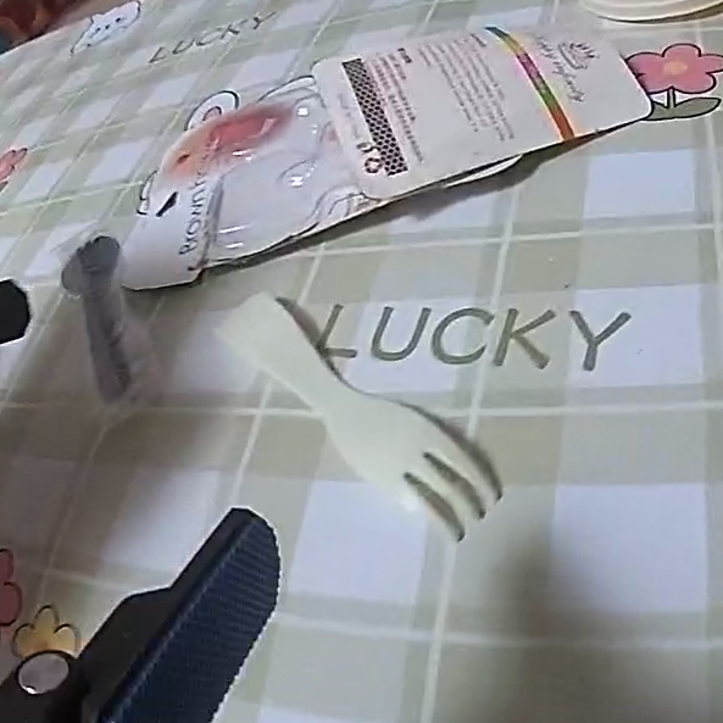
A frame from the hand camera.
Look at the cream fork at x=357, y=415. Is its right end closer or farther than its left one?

Closer.

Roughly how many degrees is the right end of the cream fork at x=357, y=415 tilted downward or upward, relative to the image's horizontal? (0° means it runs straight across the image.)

Down by 39 deg.

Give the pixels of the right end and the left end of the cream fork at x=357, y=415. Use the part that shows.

x=486, y=515 and x=233, y=309

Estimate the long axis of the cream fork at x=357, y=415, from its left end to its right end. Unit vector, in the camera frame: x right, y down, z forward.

[0.60, 0.44, -0.67]

